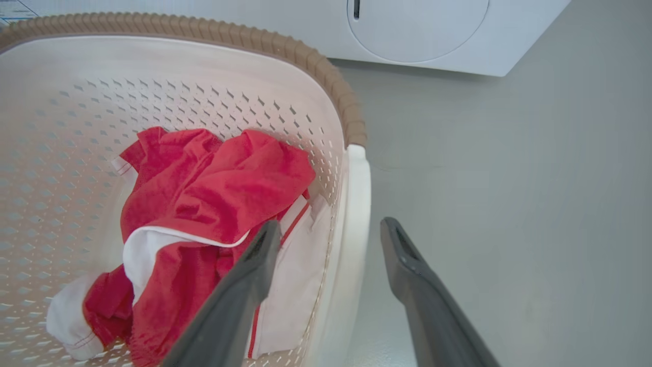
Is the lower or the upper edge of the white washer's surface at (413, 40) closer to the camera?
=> Upper.
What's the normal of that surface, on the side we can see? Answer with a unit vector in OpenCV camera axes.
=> (-0.18, 0.97, -0.17)
